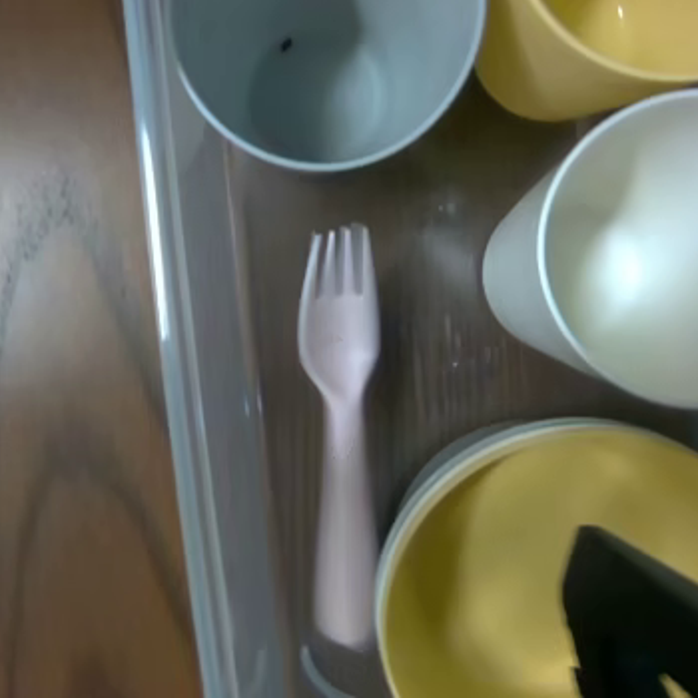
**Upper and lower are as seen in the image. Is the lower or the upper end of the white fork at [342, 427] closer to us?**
Upper

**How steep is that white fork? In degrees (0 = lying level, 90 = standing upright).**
1°

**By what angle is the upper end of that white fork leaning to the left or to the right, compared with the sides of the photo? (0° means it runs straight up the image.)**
Left by 2°

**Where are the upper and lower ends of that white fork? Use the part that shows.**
[333, 225] and [351, 647]

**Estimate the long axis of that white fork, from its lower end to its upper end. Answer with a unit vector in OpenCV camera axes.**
x=-0.04, y=-0.99, z=-0.10

